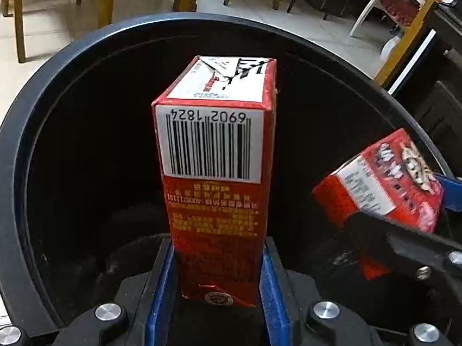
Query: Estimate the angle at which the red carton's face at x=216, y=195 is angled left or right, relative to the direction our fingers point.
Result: 11 deg left
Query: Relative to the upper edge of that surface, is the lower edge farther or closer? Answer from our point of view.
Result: farther
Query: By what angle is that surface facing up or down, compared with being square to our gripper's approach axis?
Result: 19 deg down
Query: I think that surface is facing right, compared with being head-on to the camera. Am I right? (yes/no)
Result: no
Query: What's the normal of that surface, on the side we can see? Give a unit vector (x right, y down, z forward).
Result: [-0.14, 0.56, -0.82]
